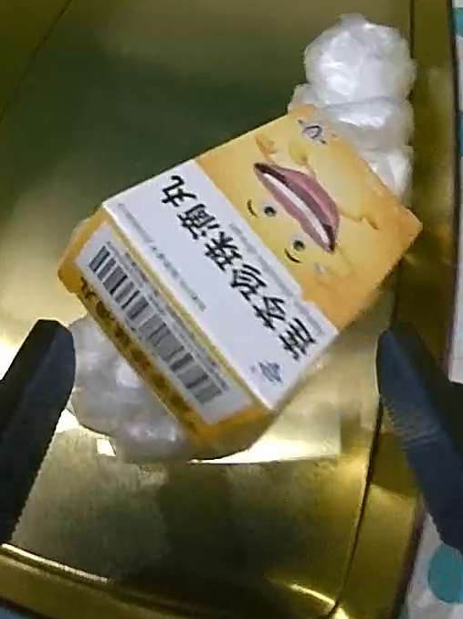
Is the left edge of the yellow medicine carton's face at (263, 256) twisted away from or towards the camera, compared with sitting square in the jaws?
Towards.
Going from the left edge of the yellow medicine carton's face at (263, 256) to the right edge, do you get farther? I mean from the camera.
Yes.
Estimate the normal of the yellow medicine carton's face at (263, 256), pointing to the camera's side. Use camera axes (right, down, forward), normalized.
(0.48, -0.39, -0.79)
